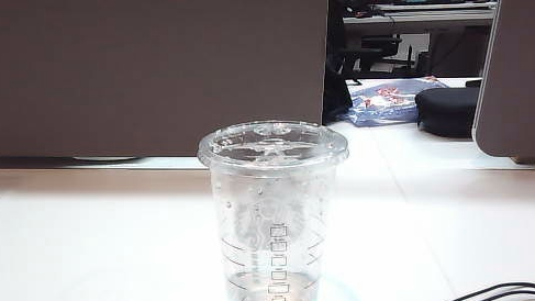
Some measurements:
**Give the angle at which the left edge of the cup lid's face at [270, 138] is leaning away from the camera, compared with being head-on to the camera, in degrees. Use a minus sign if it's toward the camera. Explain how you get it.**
Normal (right, down, forward): x=0.00, y=-0.93, z=-0.38
Result: 0

